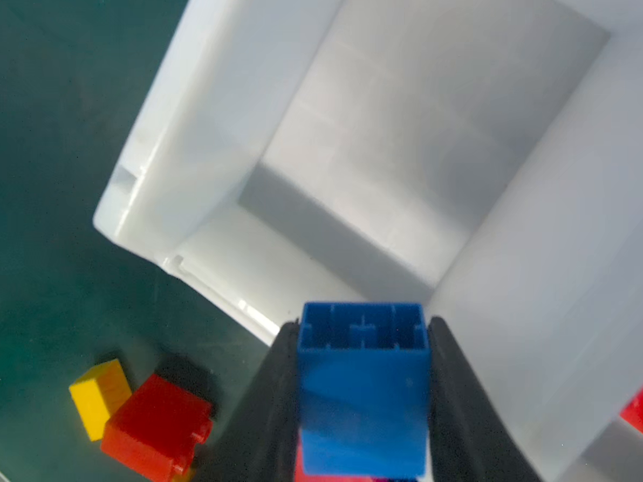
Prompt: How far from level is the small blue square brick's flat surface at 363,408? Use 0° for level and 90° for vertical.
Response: 12 degrees

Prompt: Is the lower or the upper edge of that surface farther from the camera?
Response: lower

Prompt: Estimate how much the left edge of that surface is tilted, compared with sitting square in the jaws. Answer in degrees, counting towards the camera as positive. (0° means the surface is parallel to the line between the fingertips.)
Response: -1

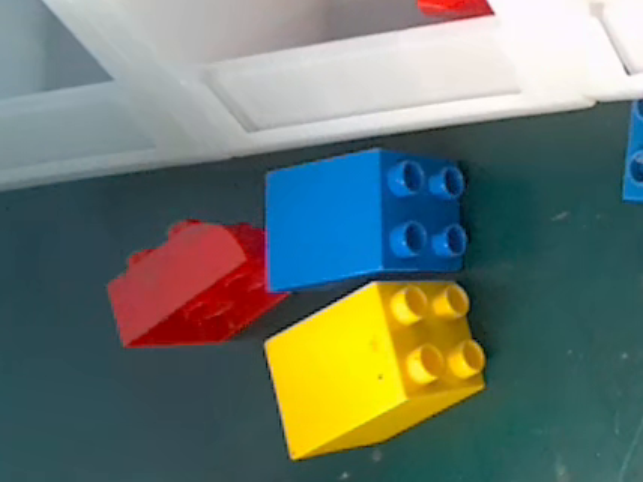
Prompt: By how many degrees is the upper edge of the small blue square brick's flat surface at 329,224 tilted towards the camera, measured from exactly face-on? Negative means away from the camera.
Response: -6

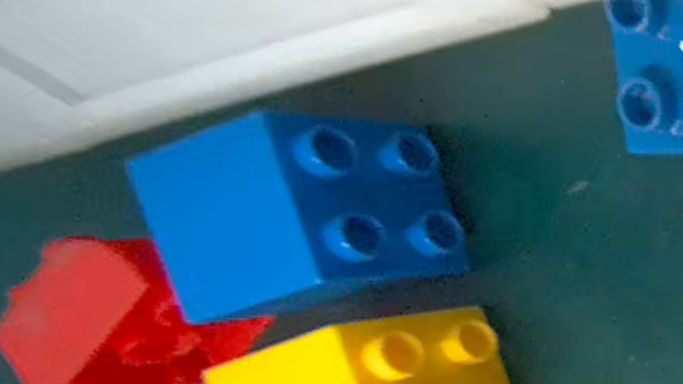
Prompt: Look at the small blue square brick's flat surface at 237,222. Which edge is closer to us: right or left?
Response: right

